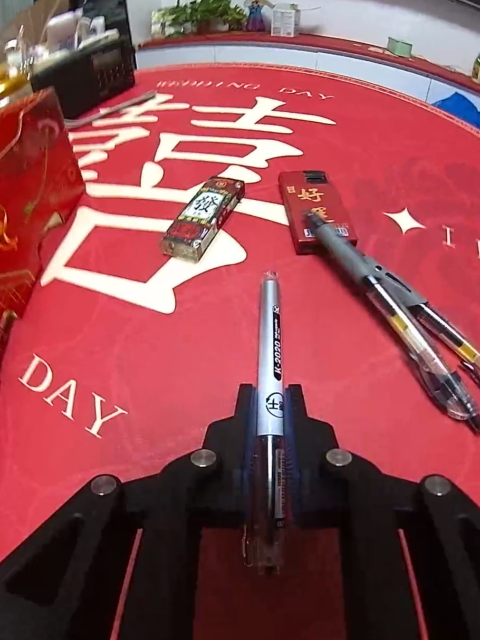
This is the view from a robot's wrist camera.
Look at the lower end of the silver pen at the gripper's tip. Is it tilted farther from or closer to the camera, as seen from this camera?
closer to the camera

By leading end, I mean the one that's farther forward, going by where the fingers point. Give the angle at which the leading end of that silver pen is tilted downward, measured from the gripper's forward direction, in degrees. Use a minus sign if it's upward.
-42

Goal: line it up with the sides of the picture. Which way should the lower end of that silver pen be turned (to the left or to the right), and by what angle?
turn it to the right by 1 degree

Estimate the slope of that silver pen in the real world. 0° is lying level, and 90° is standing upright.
0 degrees

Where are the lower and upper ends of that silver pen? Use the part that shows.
(267, 570) and (270, 272)

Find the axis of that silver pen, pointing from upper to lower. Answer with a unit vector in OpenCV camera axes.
(-0.06, 0.85, -0.52)

